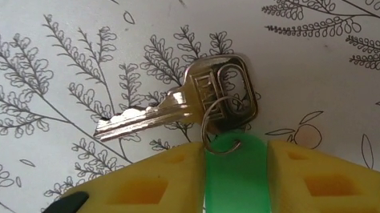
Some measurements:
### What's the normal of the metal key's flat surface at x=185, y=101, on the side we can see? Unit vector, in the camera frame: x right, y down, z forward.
x=-0.10, y=0.41, z=-0.91

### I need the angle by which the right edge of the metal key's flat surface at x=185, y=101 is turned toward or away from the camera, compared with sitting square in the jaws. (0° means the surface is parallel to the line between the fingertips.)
Away from the camera by 1°

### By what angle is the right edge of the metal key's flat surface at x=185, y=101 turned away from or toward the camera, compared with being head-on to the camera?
Toward the camera by 7°

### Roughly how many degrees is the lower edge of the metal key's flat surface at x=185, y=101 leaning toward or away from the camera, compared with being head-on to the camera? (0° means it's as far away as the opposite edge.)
Away from the camera by 23°

